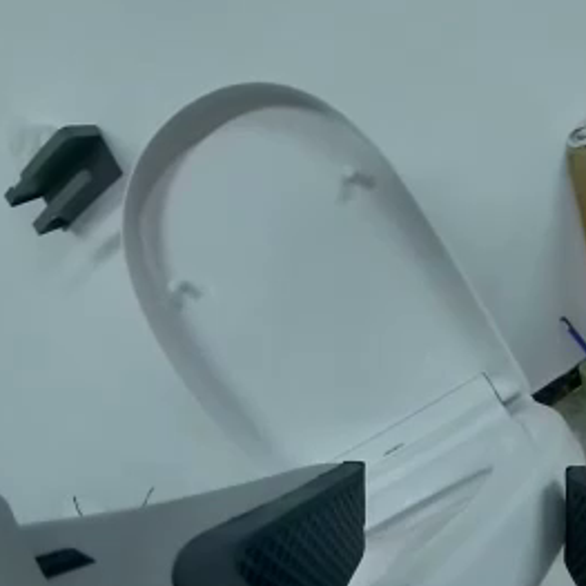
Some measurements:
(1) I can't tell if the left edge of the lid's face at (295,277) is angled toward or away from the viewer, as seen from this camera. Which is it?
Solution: Away.
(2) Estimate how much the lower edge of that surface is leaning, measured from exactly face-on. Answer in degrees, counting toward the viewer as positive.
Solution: -12
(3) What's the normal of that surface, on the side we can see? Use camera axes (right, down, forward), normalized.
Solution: [-0.22, 0.24, -0.95]
